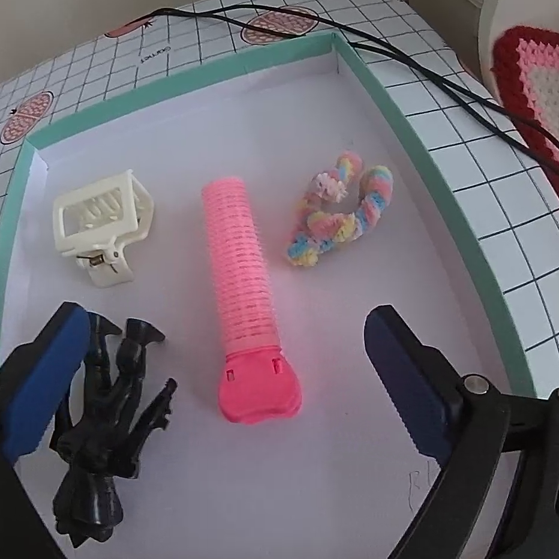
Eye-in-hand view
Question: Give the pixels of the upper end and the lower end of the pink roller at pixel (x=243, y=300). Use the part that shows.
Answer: (x=222, y=178) and (x=264, y=421)

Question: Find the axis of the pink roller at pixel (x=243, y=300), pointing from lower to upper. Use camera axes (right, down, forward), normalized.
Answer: [-0.21, -0.87, 0.44]

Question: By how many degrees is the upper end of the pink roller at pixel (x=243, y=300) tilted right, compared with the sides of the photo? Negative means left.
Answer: -10

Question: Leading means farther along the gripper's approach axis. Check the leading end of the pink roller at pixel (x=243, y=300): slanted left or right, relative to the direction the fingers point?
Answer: Left.

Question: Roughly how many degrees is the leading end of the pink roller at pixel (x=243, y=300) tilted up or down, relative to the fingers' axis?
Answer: Up by 35°.

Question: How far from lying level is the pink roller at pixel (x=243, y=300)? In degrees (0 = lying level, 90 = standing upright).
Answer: 2°.

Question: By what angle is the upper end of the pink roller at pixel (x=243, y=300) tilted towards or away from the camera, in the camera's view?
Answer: Away from the camera by 27°.

